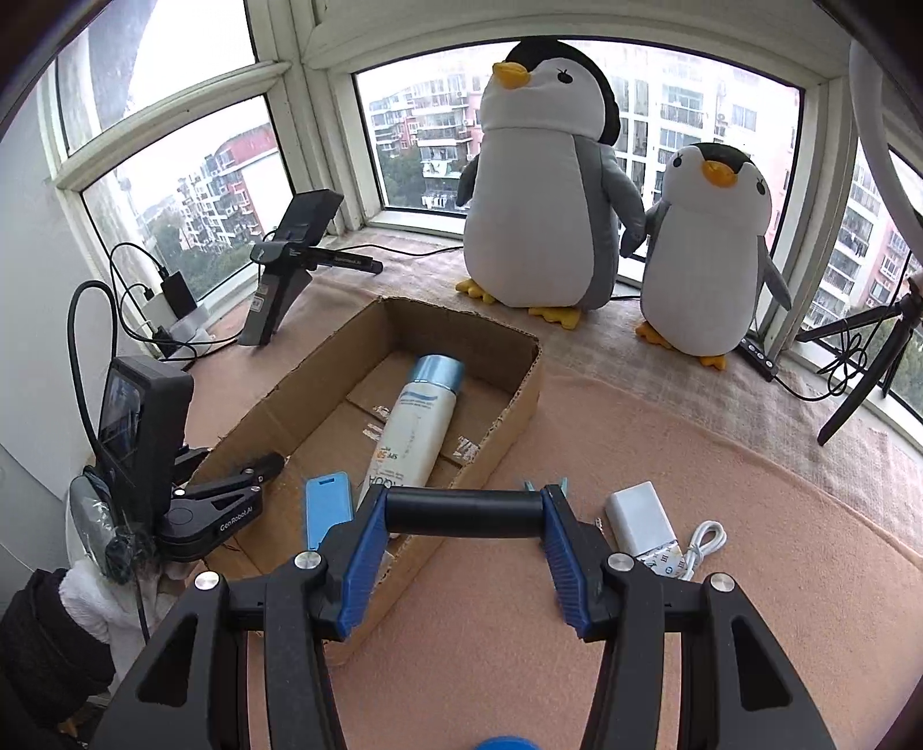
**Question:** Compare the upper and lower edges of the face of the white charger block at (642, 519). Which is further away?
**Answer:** upper

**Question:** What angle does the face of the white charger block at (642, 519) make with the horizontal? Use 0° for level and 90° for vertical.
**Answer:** 0 degrees

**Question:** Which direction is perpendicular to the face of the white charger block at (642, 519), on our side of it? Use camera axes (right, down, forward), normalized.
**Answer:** x=-0.12, y=-0.69, z=-0.72

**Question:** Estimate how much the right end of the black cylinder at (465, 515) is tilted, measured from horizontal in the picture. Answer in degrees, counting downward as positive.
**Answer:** 4

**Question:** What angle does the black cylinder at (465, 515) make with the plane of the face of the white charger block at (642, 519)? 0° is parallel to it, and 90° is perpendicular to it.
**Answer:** 9 degrees

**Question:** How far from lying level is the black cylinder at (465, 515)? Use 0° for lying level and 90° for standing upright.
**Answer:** 9 degrees

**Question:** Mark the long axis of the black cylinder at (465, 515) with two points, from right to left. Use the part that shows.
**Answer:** (545, 518) and (385, 508)

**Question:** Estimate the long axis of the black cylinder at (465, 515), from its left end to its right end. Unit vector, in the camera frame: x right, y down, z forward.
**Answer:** x=1.00, y=0.07, z=-0.01

